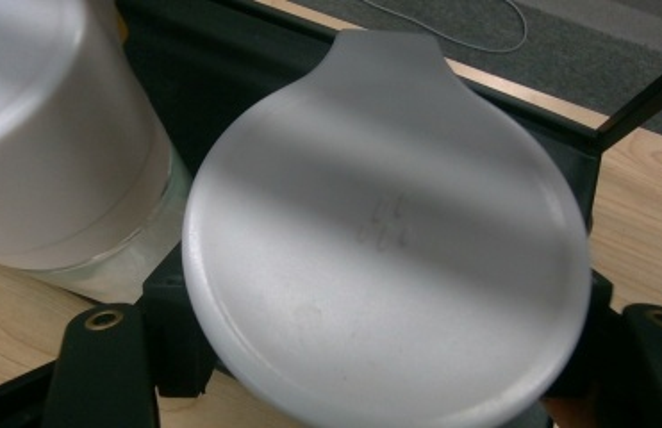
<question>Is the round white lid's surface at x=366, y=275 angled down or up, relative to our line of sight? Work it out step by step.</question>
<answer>Normal (right, down, forward): [0.03, -0.38, -0.92]
Result: up</answer>
